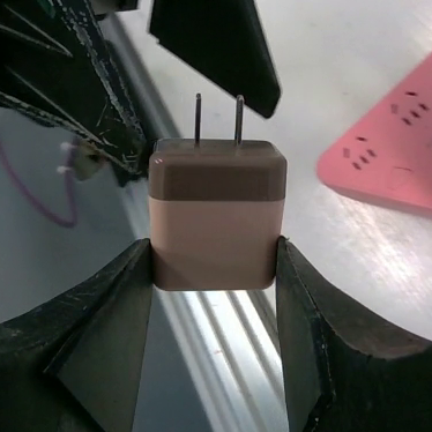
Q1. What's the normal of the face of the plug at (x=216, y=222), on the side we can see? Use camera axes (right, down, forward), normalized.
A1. [0.03, 0.34, -0.94]

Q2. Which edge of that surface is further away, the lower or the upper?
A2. Lower.

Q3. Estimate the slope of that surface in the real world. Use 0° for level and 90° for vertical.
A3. 50 deg.

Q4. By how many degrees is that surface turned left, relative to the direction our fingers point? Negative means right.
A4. -5

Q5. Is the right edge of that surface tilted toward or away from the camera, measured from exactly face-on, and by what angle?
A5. 2 deg away.

